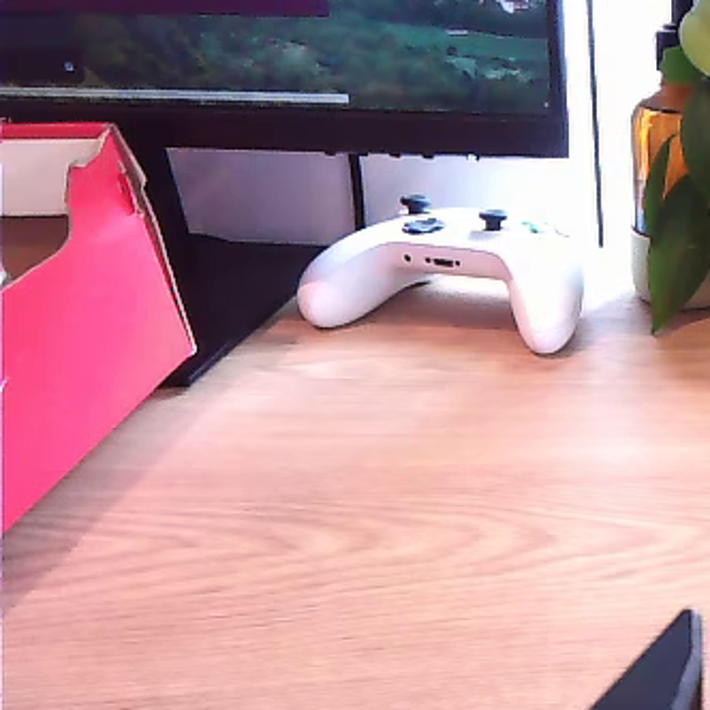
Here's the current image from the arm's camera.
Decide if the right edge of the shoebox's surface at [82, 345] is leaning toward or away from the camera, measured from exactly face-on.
away
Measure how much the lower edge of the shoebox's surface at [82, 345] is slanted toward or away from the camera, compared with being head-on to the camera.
3° away
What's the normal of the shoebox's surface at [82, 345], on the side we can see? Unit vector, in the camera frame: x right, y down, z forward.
(0.93, 0.04, -0.36)
